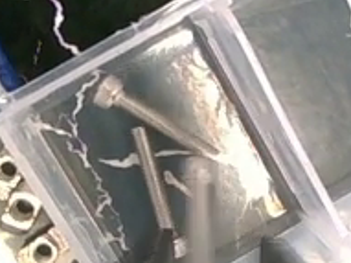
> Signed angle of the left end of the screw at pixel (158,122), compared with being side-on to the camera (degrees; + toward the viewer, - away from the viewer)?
7
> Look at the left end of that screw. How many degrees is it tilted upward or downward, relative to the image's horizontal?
31 degrees upward
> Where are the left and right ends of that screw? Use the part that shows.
(98,85) and (217,157)
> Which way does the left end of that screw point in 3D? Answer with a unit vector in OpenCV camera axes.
x=-0.85, y=-0.51, z=-0.15
